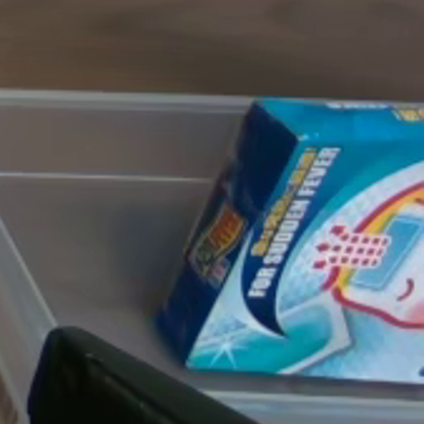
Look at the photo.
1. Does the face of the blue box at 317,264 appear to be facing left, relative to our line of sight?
Nope
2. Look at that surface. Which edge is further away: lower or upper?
The lower edge
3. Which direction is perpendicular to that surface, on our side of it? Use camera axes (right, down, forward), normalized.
(0.44, 0.57, -0.69)
